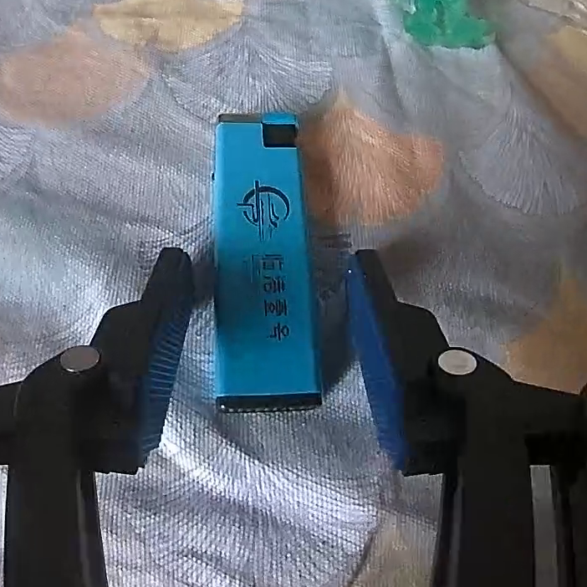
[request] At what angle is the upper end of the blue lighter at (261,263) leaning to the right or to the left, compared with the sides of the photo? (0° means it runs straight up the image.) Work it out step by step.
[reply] Ends: upper (249,114); lower (274,410)
Result: 5° to the left
